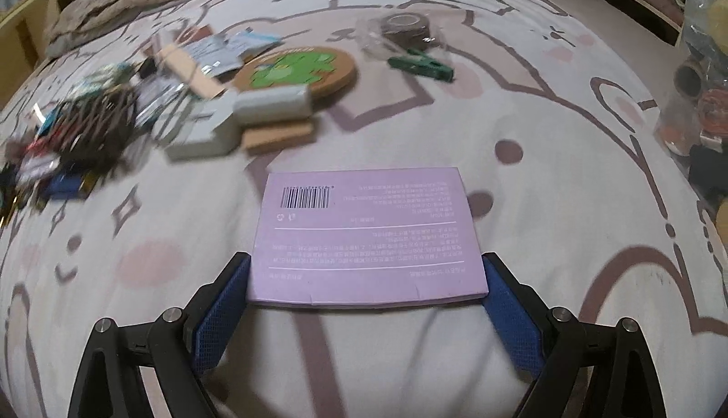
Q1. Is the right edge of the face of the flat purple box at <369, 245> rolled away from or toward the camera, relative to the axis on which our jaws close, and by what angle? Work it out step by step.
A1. Normal (right, down, forward): (-0.03, -0.55, -0.84)
Line between the fingertips: (1.00, 0.00, -0.01)
Result: Toward by 2°

